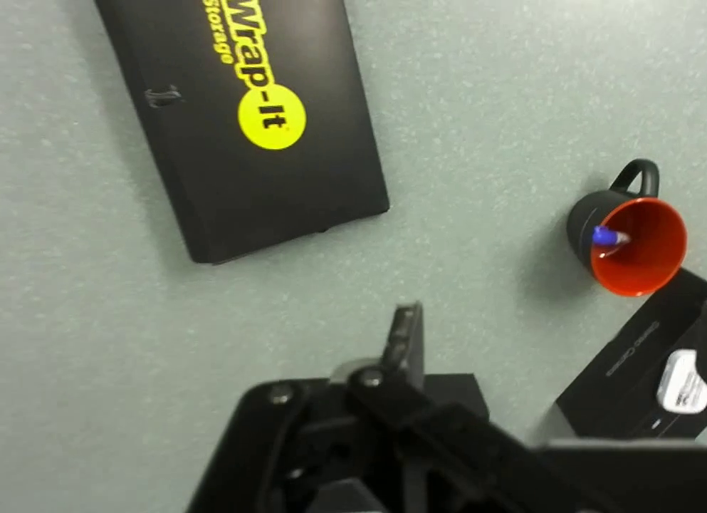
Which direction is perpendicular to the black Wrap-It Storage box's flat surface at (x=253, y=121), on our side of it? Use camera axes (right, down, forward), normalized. (0.24, 0.22, -0.94)
